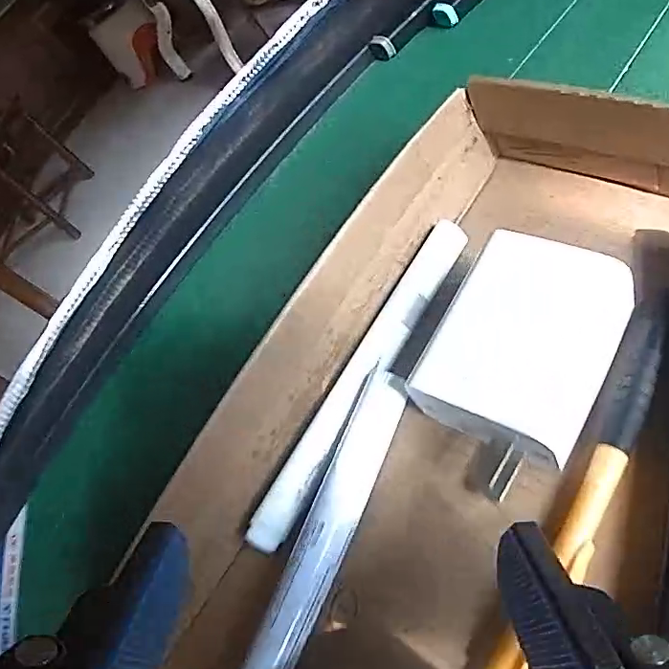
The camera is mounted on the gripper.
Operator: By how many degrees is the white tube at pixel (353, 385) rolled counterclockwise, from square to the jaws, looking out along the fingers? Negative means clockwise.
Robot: -34
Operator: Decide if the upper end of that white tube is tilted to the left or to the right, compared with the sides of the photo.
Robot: to the right
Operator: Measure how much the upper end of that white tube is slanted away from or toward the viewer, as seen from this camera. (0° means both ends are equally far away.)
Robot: away from the viewer by 8 deg
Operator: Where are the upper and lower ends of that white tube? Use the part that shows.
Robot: (454, 223) and (252, 546)
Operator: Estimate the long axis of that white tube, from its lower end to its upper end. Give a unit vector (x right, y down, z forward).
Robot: x=0.53, y=-0.83, z=0.18
